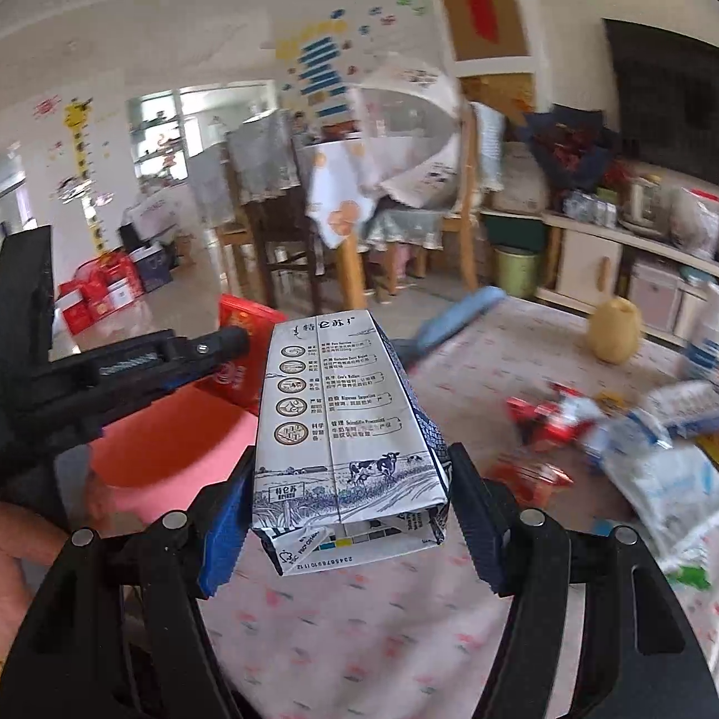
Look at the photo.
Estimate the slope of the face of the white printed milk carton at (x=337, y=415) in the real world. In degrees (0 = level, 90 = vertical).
4°
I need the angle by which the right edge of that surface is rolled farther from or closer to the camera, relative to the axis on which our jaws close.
3° closer
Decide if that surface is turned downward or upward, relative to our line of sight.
up
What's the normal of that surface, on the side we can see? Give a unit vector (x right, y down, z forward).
[-0.05, -0.84, -0.53]
